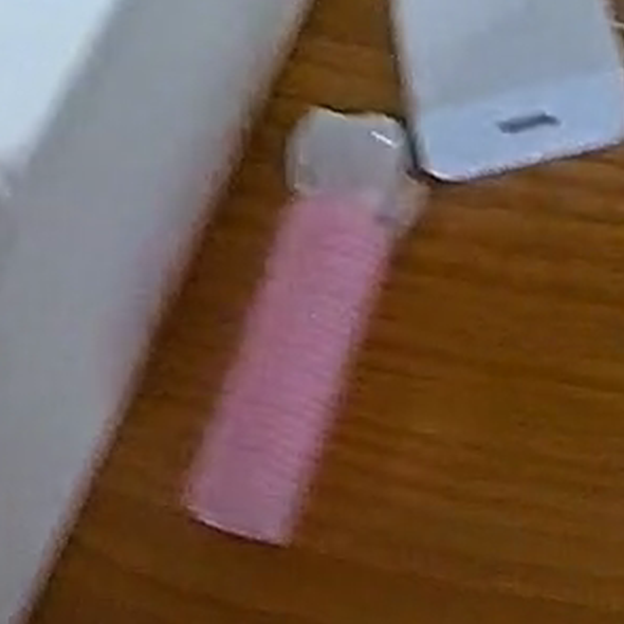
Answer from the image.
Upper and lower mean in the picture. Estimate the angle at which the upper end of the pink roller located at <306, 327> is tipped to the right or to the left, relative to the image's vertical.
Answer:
20° right.
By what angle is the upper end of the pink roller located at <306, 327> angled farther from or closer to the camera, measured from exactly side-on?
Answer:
20° farther.
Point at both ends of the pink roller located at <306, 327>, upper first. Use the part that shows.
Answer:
<380, 117> and <230, 535>
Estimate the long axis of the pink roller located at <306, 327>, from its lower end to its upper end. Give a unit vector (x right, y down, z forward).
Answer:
x=0.31, y=-0.89, z=0.34
